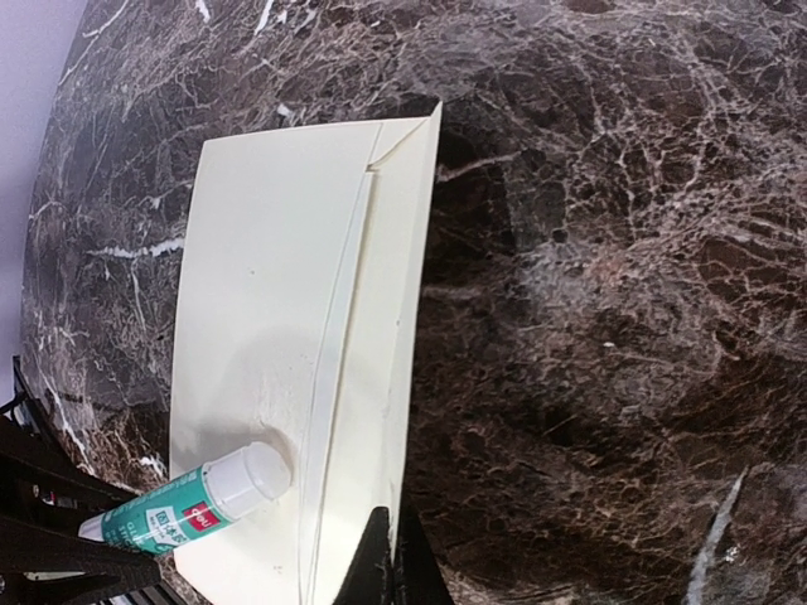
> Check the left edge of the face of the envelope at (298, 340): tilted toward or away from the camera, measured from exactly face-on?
away
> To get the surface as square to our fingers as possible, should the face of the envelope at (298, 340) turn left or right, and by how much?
turn it 33 degrees right
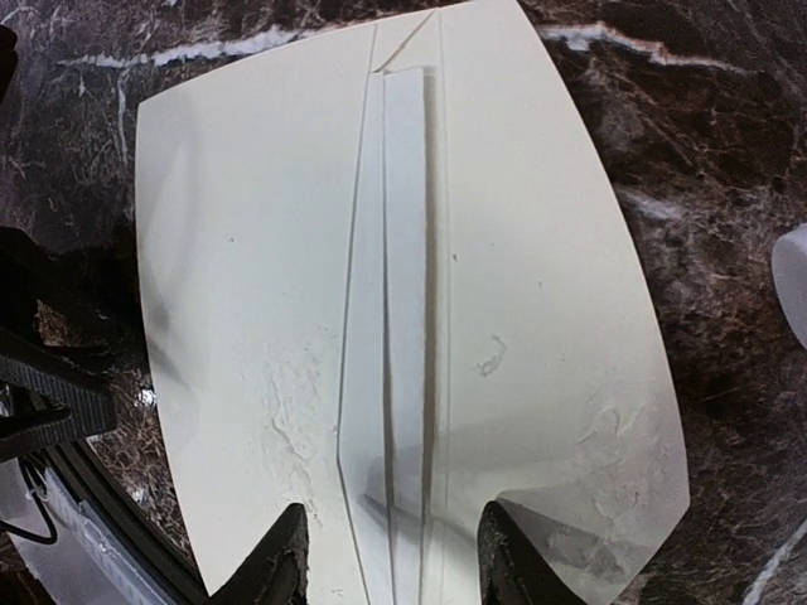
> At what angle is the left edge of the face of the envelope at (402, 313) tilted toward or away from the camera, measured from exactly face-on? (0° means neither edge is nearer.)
23 degrees away
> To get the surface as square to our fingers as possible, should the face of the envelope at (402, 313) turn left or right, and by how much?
turn it 24 degrees right
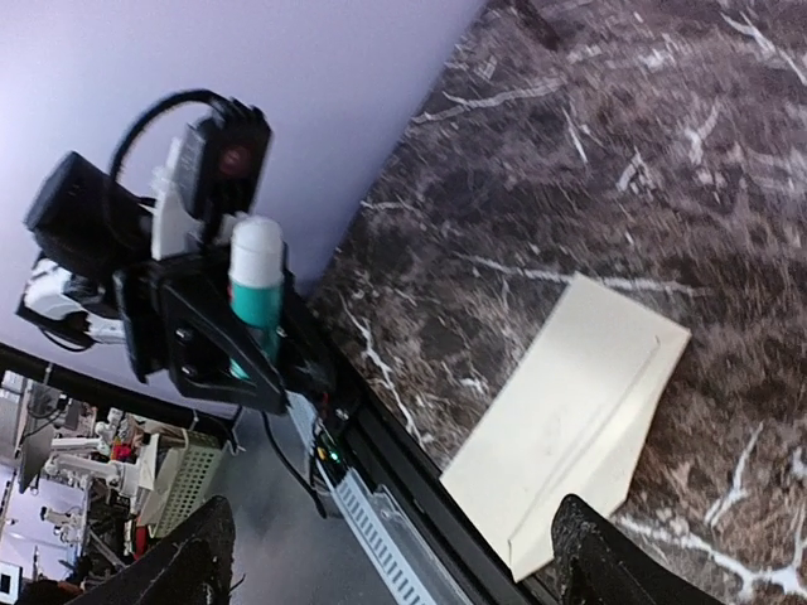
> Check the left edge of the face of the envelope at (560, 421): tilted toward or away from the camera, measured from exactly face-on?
away
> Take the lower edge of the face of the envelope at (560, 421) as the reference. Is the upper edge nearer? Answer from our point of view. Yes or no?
no
